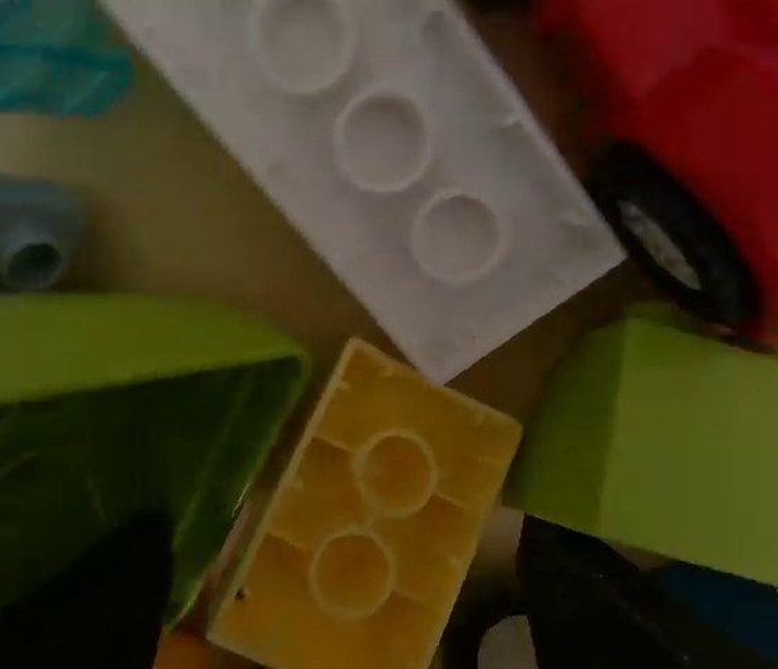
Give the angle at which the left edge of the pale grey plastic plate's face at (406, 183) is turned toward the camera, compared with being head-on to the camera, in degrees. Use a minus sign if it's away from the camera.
3
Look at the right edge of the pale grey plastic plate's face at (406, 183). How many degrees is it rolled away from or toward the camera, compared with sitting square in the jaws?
toward the camera by 3°
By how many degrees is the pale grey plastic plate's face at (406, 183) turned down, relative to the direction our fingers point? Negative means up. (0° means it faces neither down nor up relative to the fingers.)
-7
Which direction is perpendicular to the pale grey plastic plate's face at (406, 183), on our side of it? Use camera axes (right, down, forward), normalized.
x=0.02, y=0.32, z=-0.95
